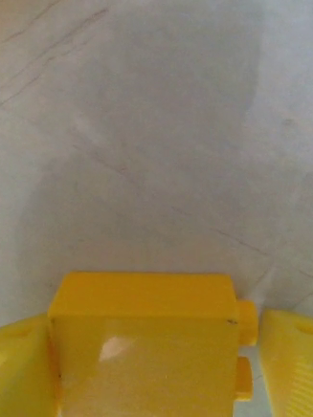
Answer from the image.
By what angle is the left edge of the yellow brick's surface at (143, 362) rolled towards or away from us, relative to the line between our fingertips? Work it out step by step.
Normal (right, down, forward): [-0.05, 0.34, -0.94]
Line between the fingertips: [1.00, -0.01, -0.01]
Result: 2° away
